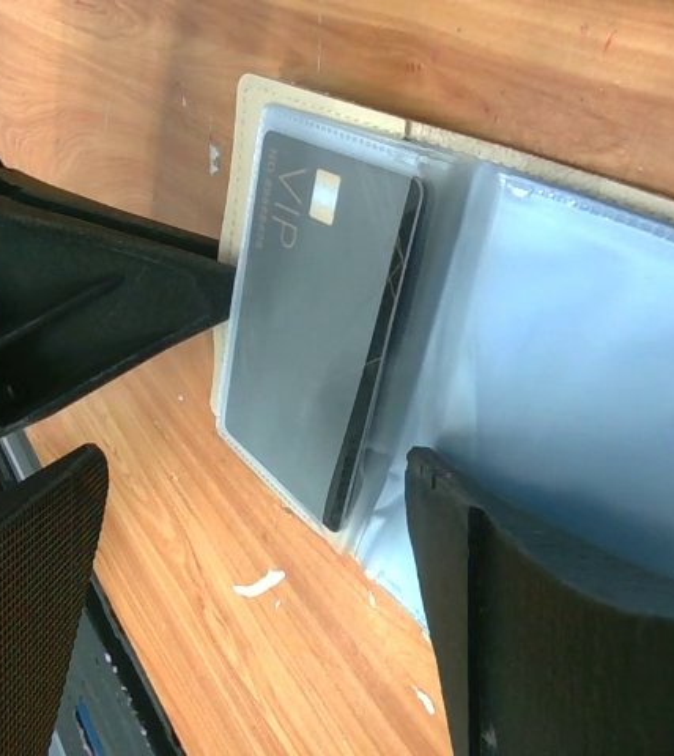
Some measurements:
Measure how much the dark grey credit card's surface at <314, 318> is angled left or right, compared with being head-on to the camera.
Left by 46 deg.
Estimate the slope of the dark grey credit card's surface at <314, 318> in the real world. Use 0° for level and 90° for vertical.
7 deg.
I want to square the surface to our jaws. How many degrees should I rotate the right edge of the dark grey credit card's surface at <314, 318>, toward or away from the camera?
Turn it away from the camera by 48 deg.
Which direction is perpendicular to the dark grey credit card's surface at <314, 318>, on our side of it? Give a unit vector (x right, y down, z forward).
[-0.69, 0.15, -0.71]
